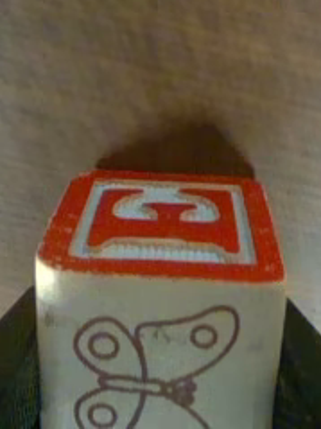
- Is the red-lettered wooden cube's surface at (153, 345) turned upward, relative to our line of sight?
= no
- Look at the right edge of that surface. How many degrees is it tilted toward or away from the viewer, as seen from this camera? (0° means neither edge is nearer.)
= toward the viewer by 3°
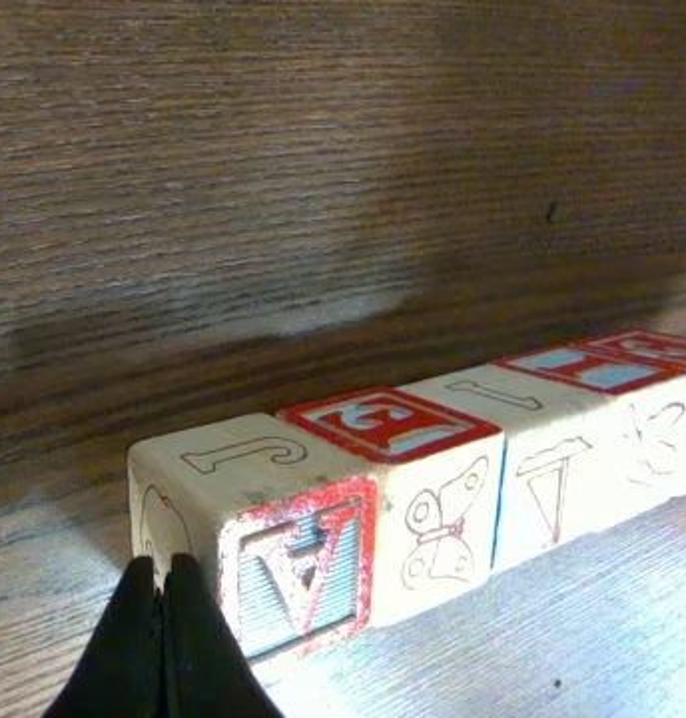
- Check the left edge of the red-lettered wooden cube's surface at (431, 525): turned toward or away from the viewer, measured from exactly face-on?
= toward the viewer
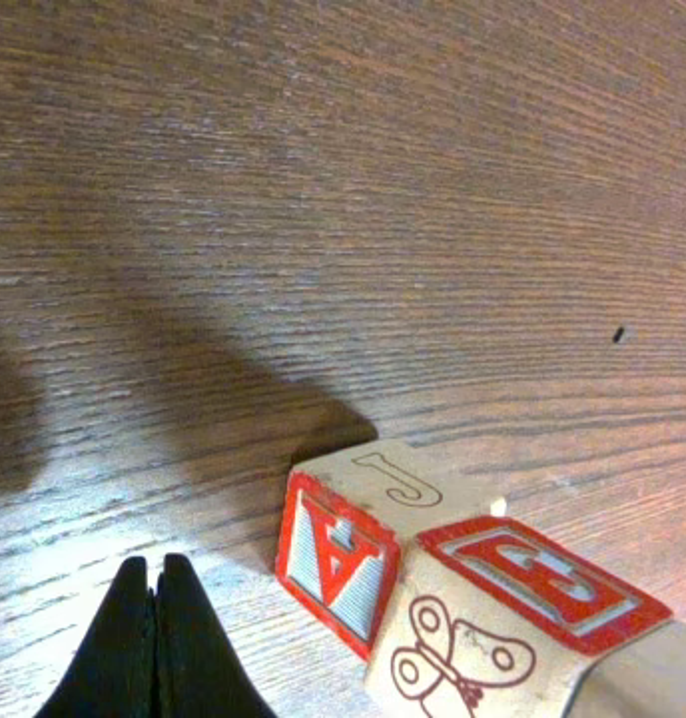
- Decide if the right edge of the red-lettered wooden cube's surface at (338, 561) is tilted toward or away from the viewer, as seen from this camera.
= toward the viewer
